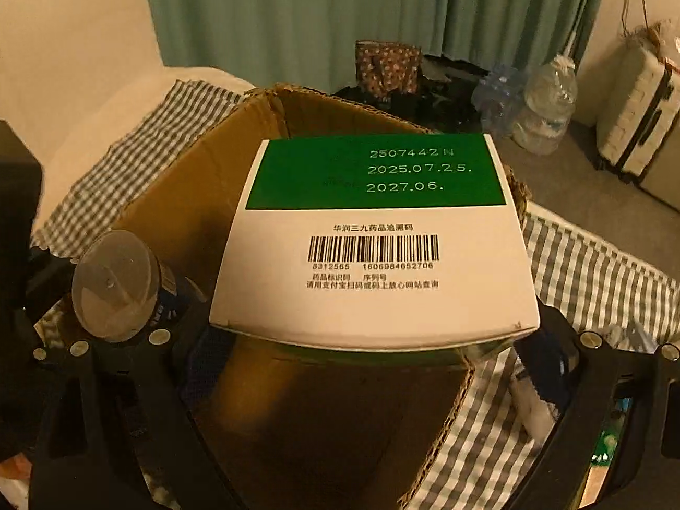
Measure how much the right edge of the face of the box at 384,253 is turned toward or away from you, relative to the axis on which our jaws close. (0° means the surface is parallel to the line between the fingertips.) toward by 3°
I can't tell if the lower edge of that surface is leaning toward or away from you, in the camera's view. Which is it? toward
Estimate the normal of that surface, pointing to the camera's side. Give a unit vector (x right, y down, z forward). [-0.14, -0.44, -0.89]
